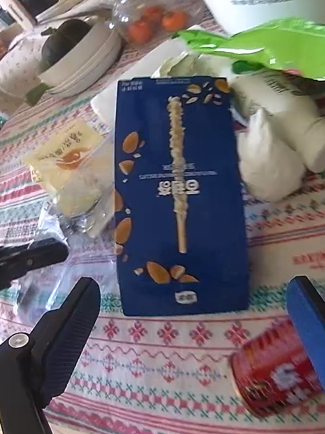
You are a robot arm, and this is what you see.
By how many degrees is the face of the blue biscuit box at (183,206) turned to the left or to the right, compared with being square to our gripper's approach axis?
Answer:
0°
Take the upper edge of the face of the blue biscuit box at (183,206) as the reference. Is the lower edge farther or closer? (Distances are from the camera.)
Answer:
closer
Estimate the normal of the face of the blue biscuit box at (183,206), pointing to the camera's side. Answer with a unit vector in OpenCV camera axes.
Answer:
(-0.10, -0.16, -0.98)
